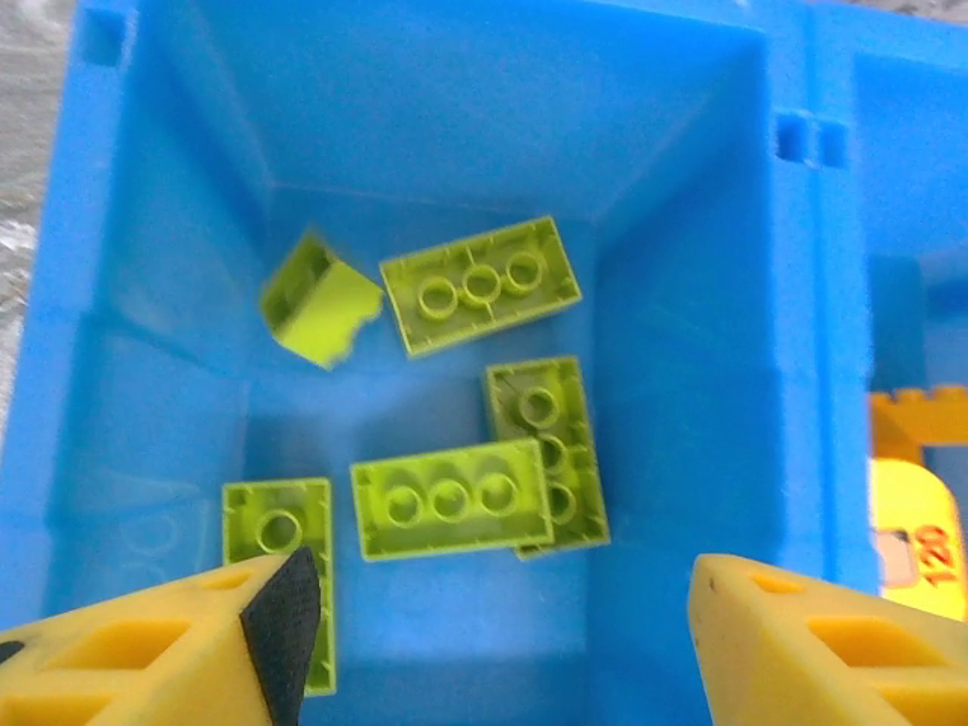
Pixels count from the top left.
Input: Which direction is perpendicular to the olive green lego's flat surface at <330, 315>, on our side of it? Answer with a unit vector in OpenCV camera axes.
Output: (0.55, 0.30, -0.78)
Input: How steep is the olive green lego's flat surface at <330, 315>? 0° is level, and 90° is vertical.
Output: 38 deg
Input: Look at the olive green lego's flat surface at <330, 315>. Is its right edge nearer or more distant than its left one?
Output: more distant
